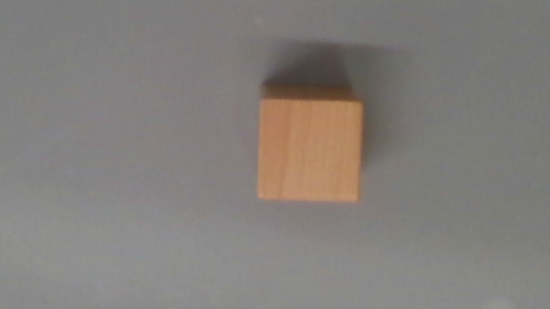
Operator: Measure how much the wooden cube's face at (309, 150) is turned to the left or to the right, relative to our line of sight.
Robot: 2° right
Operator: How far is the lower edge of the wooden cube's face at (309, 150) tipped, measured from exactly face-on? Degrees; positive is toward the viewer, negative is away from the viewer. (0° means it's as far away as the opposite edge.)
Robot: -12
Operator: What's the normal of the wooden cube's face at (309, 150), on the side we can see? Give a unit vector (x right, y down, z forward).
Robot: x=0.01, y=0.21, z=-0.98
